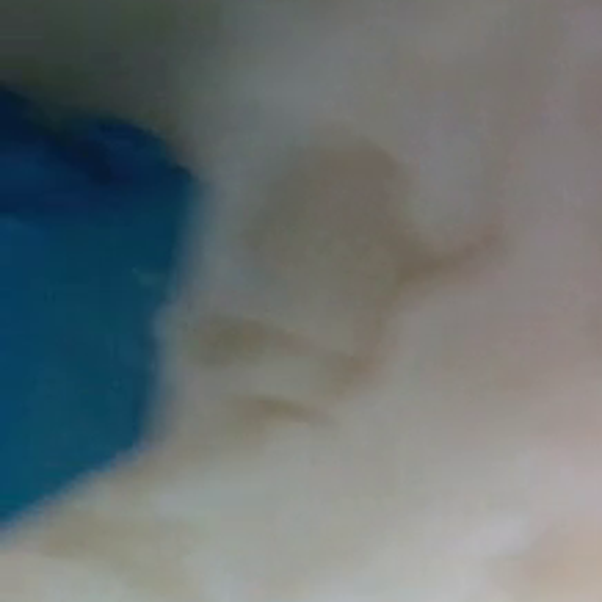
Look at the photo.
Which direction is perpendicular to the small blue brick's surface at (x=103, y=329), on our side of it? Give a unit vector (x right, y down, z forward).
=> x=0.90, y=0.23, z=-0.37
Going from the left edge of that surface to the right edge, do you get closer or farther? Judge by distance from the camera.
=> Farther.
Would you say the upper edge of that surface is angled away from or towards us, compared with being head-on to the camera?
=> Towards us.
